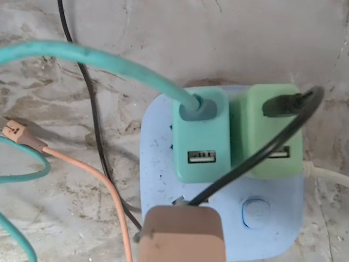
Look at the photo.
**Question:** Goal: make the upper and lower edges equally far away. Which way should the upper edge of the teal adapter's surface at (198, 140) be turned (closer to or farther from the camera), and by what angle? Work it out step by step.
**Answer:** Normal (right, down, forward): [-0.13, 0.01, -0.99]
Result: turn it farther from the camera by 2°

